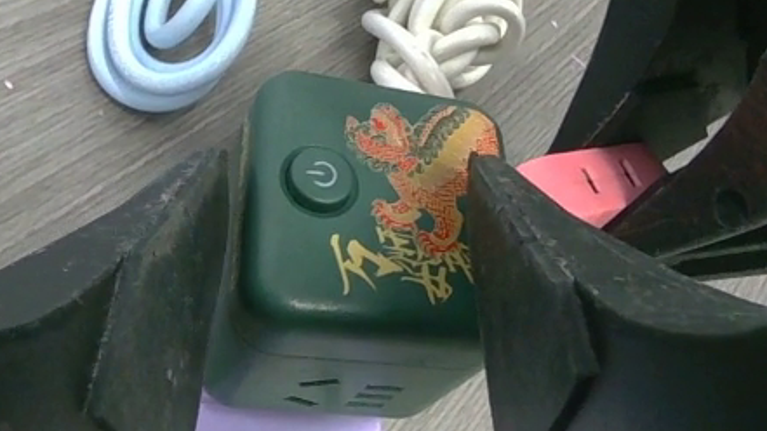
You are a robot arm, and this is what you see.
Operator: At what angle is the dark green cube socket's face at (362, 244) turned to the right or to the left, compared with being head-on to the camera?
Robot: right by 18 degrees
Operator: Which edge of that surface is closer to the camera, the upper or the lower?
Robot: lower
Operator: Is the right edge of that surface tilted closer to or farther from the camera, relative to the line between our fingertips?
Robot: farther
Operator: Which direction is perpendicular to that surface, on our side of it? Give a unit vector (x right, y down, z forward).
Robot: x=0.31, y=-0.40, z=-0.86
